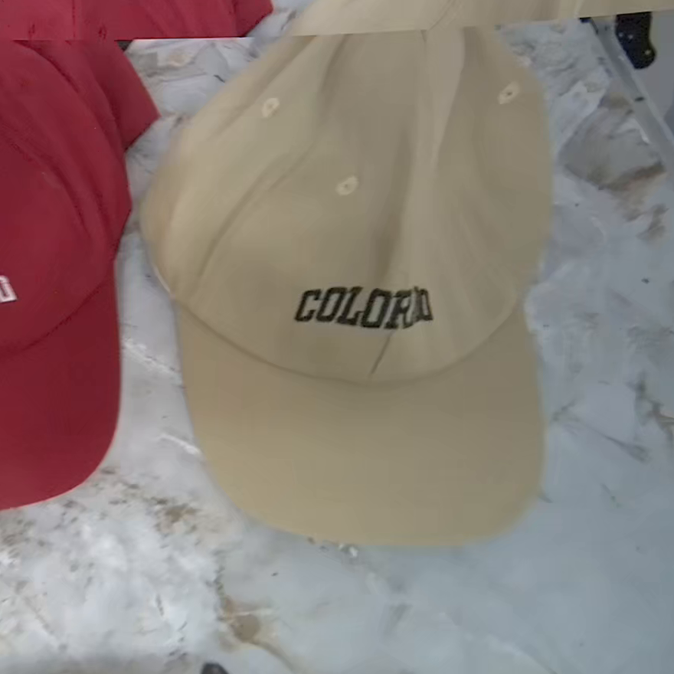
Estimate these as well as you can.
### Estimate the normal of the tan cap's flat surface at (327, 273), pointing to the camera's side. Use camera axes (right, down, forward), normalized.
(0.20, -0.05, -0.98)

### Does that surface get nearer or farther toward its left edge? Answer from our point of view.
nearer

